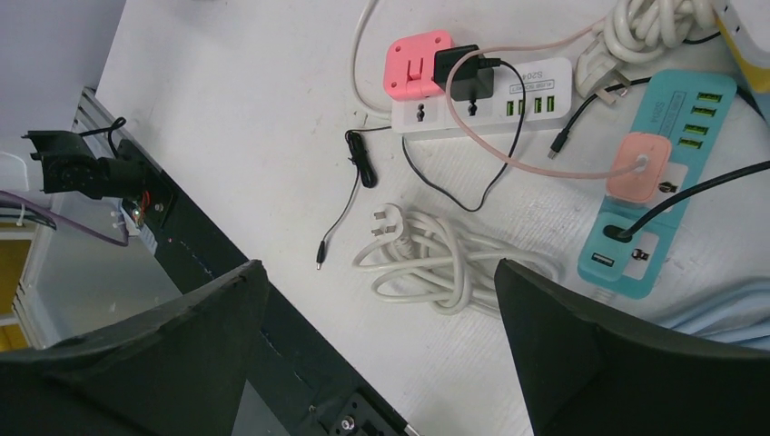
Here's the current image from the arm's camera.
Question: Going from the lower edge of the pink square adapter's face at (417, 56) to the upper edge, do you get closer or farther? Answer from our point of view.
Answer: farther

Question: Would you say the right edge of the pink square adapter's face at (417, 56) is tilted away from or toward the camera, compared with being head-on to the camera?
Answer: toward the camera

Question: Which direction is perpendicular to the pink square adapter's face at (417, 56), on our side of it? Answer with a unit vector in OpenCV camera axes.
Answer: (-0.51, -0.18, -0.84)

